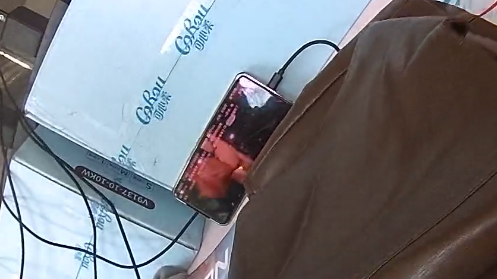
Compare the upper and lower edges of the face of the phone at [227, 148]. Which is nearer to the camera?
upper
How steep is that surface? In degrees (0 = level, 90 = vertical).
76°
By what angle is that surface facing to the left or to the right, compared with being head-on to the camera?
12° left
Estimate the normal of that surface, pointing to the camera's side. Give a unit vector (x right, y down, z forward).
(-0.16, 0.21, -0.96)
